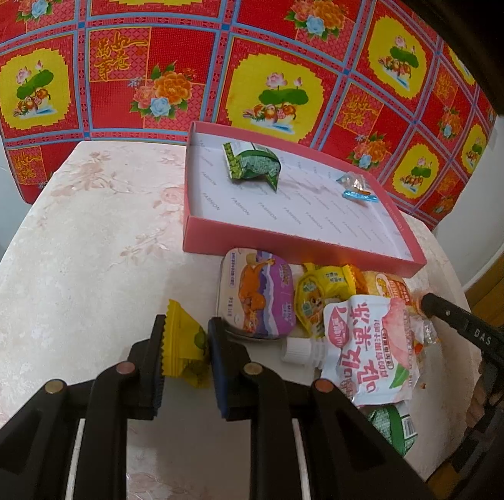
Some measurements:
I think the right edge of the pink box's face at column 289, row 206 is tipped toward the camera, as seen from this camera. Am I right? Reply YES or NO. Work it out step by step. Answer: Normal (right, down, forward): (0.34, -0.61, -0.71)
Result: NO
